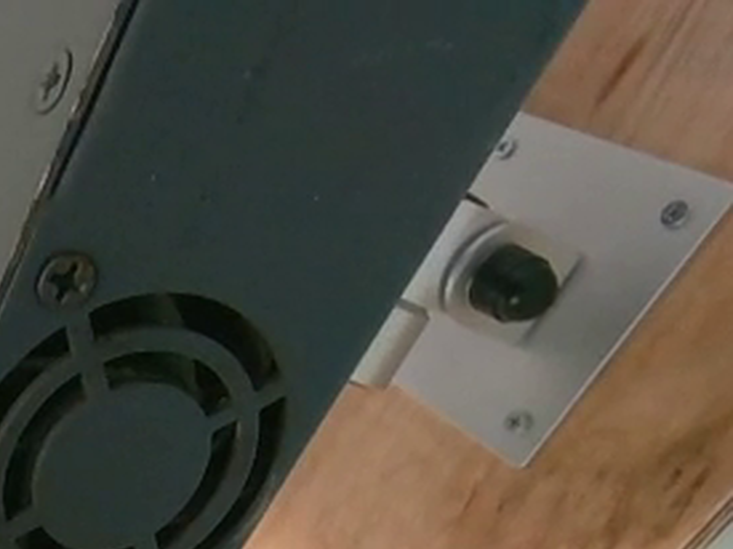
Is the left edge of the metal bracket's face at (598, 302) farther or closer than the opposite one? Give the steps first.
Normal (right, down, forward): x=-0.62, y=-0.31, z=-0.72
Result: farther

